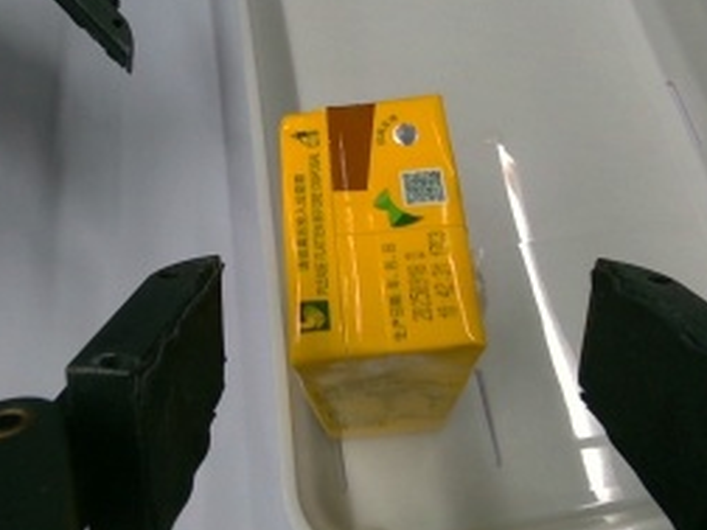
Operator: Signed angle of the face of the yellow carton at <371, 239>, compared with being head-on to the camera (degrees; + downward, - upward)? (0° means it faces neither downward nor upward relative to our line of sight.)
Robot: -26
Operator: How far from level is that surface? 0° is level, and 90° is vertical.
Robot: 2 deg
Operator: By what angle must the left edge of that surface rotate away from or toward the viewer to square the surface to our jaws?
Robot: Turn it 3 deg toward the viewer
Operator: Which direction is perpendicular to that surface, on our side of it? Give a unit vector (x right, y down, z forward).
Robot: (-0.03, -0.41, -0.91)
